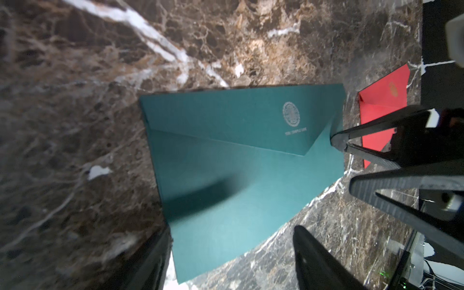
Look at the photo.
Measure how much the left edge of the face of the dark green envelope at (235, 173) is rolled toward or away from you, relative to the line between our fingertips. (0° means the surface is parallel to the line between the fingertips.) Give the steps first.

Normal (right, down, forward): (0.55, 0.10, -0.83)
Line between the fingertips: (1.00, 0.00, 0.02)
Result: 32 deg toward me

